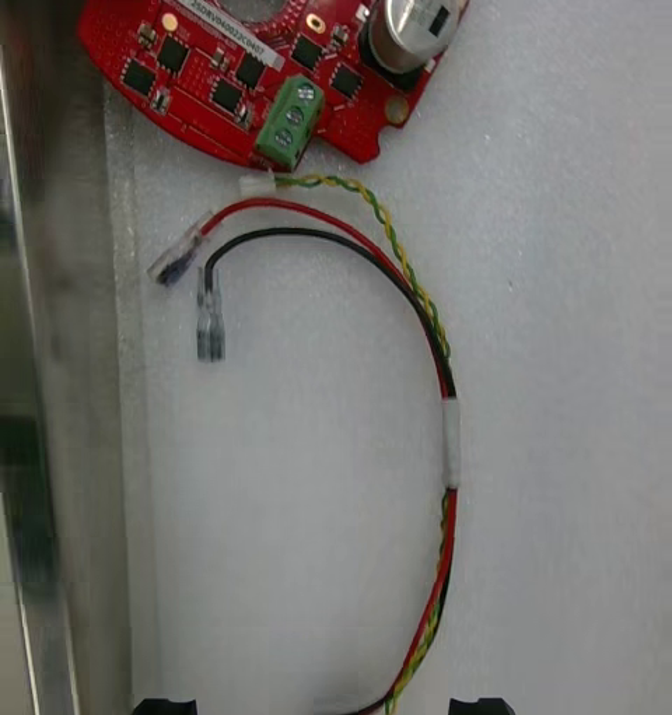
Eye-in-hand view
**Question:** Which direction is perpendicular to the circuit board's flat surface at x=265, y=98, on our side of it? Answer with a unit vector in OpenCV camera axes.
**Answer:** [0.19, 0.18, -0.96]

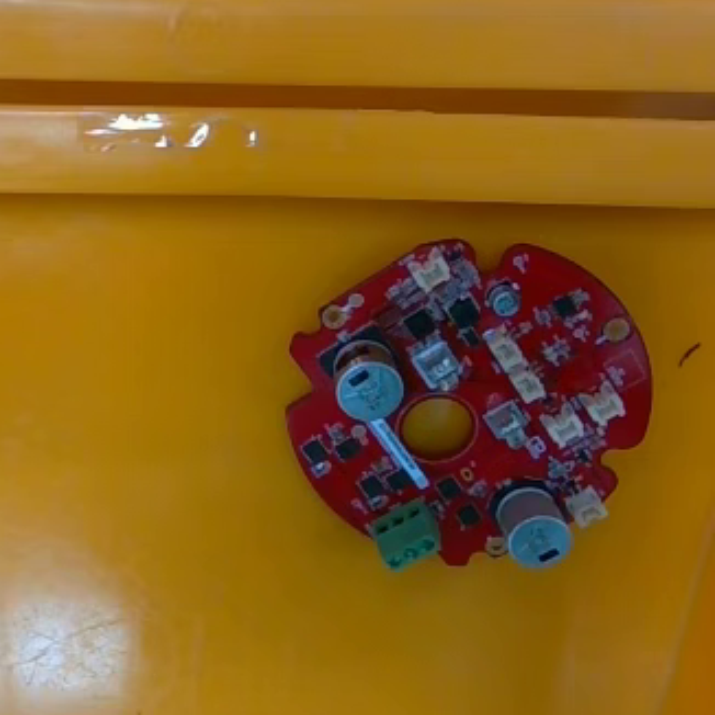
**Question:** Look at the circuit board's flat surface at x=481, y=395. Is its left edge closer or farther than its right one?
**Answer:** Closer

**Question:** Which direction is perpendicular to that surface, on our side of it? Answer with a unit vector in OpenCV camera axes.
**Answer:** [0.08, 0.40, -0.91]

